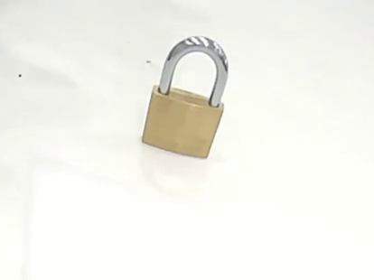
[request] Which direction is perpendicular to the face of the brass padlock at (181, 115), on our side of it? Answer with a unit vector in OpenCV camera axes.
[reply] (0.00, 0.47, -0.88)
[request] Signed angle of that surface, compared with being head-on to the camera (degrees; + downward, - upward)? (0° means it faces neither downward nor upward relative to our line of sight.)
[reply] 26
